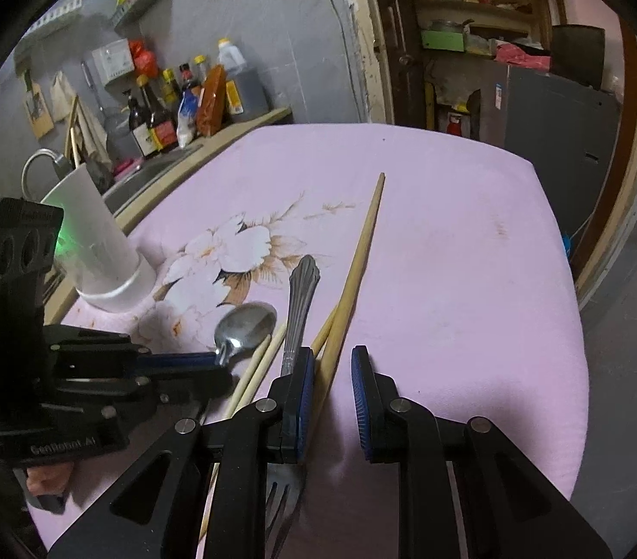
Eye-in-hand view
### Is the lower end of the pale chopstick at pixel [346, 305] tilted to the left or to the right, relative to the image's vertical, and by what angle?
To the left by 16°

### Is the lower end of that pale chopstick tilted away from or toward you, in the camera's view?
Toward me

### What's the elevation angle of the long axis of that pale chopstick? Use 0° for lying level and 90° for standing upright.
0°

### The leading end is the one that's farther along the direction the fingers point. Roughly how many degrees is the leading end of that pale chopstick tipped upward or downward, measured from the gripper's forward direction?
Upward by 39°

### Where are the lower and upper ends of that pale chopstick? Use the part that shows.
[305, 436] and [383, 173]

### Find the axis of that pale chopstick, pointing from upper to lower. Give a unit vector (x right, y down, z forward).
[-0.30, 0.76, -0.58]

